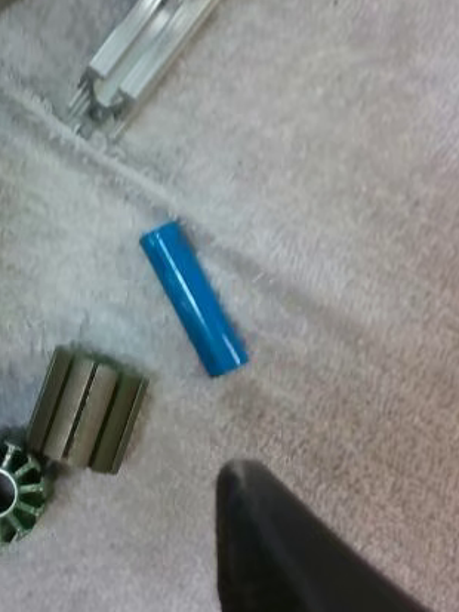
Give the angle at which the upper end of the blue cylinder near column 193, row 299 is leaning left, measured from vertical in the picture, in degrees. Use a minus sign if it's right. 27
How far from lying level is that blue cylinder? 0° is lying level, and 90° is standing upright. 1°
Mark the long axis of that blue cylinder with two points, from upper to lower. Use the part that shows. column 157, row 228 and column 230, row 370
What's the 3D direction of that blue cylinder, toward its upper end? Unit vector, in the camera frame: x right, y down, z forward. x=-0.44, y=-0.90, z=-0.01
